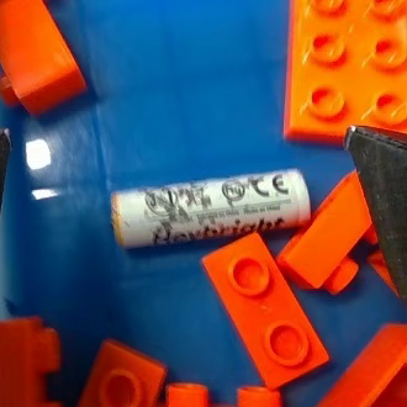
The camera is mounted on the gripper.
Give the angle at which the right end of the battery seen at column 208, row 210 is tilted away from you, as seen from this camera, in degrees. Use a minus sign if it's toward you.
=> 7
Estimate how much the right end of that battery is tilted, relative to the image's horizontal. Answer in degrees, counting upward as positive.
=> 9
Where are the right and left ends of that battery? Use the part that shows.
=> column 308, row 194 and column 113, row 226
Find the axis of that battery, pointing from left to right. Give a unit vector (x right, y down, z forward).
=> x=0.98, y=-0.18, z=0.11
